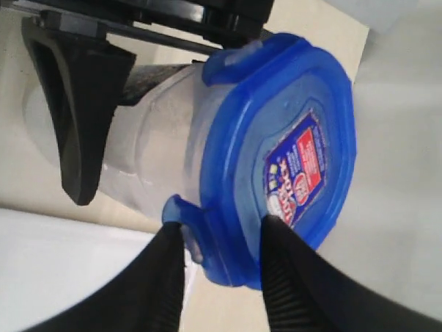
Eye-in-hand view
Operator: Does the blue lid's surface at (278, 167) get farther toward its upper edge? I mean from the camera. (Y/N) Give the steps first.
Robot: Normal (right, down, forward): x=0.71, y=0.20, z=-0.67
Result: N
